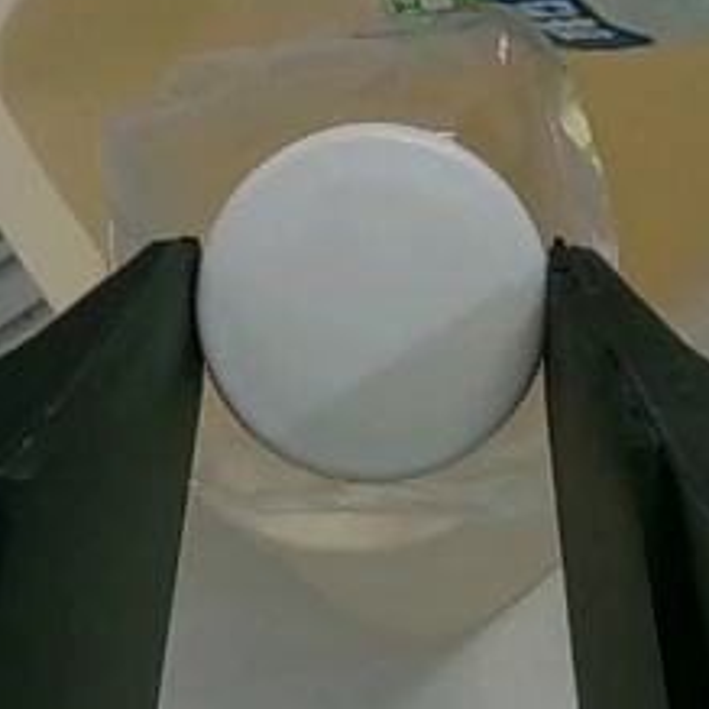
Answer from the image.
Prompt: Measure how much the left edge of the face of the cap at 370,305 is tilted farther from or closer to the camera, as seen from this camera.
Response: 1 degree farther

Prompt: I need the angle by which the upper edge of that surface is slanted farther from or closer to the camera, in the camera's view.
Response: 3 degrees closer

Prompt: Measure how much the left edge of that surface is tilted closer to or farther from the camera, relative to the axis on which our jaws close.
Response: 2 degrees closer

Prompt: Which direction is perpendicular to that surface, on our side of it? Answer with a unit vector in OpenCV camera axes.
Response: [-0.03, 0.09, -1.00]

